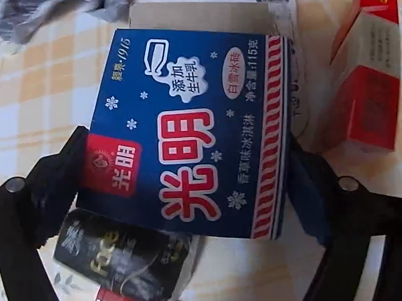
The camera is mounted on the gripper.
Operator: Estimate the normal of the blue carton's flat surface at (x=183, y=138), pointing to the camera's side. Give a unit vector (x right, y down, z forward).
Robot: (-0.05, -0.10, -0.99)
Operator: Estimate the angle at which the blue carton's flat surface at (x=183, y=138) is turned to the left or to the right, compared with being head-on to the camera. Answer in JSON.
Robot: {"direction": "left", "degrees": 6}
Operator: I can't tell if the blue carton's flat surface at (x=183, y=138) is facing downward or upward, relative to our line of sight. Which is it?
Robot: Up
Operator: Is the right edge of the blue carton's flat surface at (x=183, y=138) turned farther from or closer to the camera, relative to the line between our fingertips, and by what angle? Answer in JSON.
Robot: {"direction": "closer", "degrees": 7}
